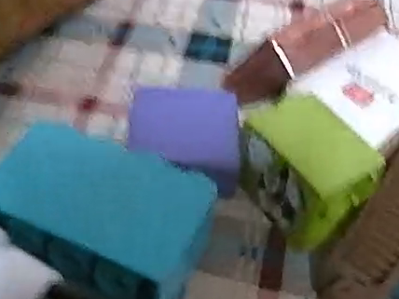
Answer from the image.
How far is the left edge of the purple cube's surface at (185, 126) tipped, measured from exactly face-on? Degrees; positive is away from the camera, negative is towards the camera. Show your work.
Normal (right, down, forward): [0.08, -0.69, -0.72]
Result: -5

